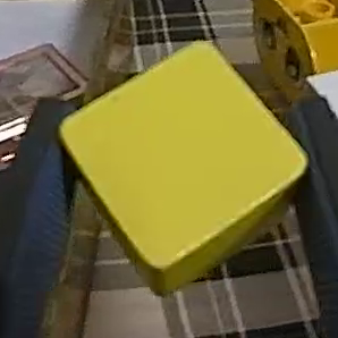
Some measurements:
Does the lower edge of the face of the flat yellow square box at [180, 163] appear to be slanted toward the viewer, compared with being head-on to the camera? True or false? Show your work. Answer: Normal (right, down, forward): x=-0.10, y=-0.39, z=-0.91
Result: True.
